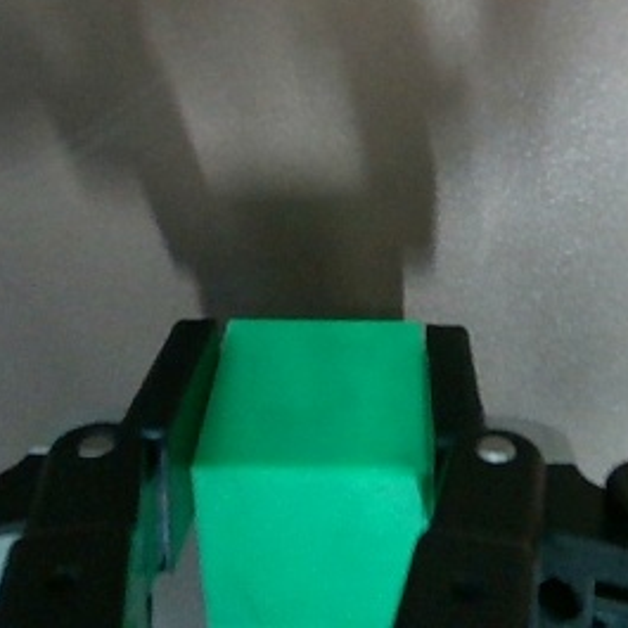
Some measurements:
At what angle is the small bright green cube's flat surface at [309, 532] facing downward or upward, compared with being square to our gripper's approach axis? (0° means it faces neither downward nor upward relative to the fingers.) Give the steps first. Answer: Normal (right, down, forward): x=-0.07, y=0.51, z=-0.86
Fingers: x=0.07, y=-0.34, z=0.94
Result: downward by 11 deg
